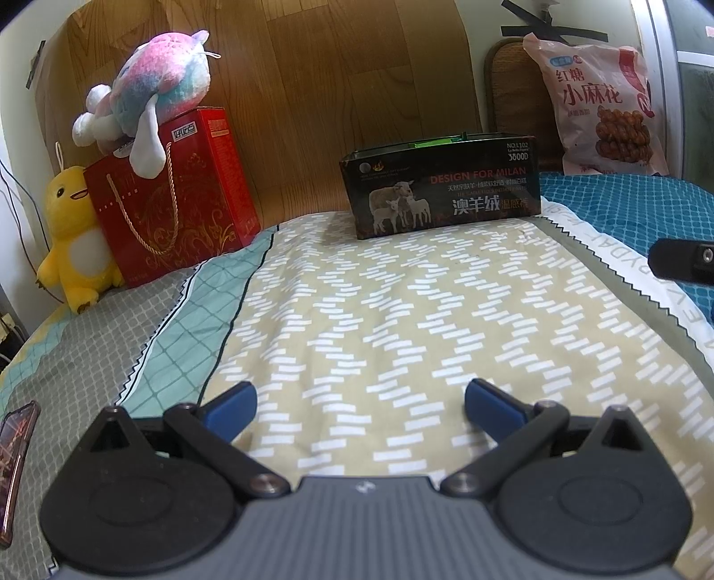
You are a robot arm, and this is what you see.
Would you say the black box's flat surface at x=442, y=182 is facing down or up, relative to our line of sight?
Down
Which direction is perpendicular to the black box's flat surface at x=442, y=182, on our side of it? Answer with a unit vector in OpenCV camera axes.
x=-0.09, y=0.48, z=-0.87
